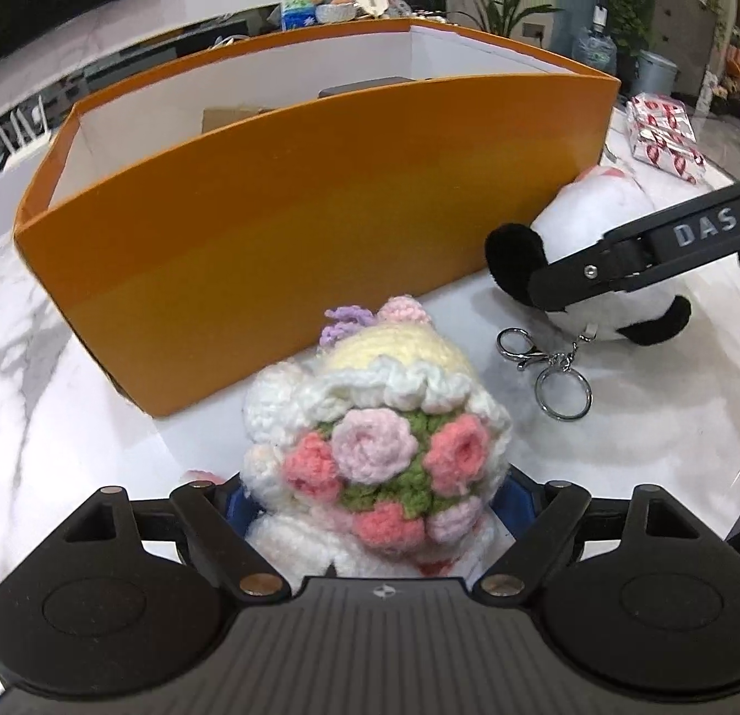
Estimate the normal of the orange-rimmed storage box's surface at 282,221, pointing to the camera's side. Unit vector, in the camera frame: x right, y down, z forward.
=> [0.52, 0.69, -0.51]
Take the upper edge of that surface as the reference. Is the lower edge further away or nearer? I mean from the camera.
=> Further away.
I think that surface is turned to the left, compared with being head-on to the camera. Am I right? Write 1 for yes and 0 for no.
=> 0
